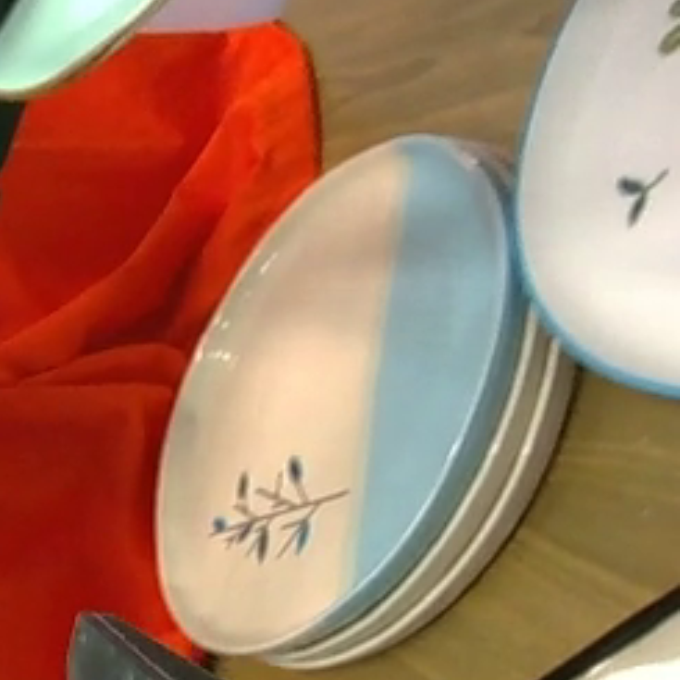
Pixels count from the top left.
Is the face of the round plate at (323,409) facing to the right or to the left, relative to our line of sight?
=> to the left
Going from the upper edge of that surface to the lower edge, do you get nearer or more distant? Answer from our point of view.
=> nearer
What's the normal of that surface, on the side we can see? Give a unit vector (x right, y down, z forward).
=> [-0.80, -0.34, -0.49]
